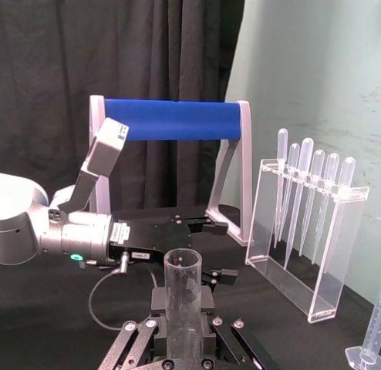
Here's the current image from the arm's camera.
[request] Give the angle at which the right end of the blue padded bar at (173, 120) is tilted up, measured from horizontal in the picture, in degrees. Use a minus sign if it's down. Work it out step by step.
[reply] Ends: right (241, 122); left (105, 119)
Result: -1
